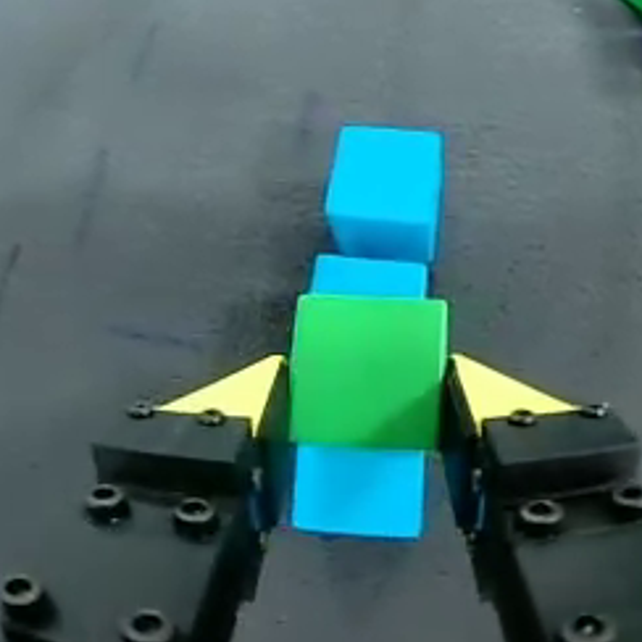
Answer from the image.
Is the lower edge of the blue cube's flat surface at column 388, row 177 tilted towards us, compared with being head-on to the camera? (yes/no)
yes
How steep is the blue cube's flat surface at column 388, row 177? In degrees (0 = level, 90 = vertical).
3°
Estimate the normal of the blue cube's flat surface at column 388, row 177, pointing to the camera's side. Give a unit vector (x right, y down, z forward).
x=-0.15, y=-0.23, z=-0.96
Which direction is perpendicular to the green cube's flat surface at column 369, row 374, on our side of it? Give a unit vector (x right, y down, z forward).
x=-0.11, y=-0.20, z=-0.97
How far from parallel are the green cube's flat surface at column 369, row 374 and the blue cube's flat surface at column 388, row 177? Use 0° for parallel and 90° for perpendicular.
3°
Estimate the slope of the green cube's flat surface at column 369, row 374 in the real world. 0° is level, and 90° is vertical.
6°
